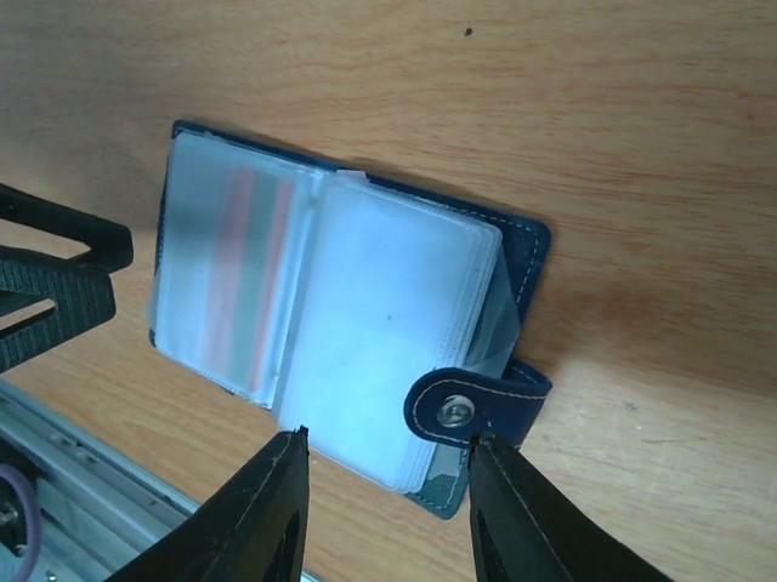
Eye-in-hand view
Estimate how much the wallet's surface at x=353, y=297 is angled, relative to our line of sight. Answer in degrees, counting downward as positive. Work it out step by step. Normal (right, down, forward): x=-0.49, y=0.14, z=-0.86
Result: 11
